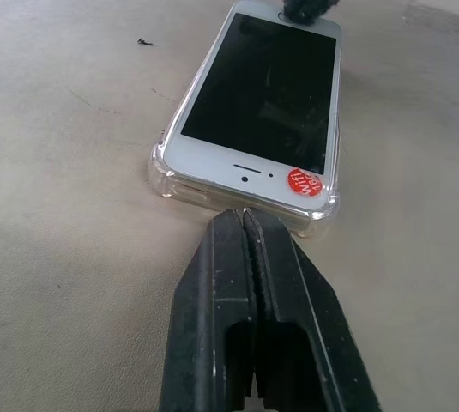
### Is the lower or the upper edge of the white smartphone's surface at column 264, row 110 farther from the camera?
upper

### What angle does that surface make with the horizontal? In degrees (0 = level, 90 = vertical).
7 degrees

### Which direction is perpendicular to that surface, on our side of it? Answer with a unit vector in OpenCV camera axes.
x=0.17, y=-0.50, z=-0.85

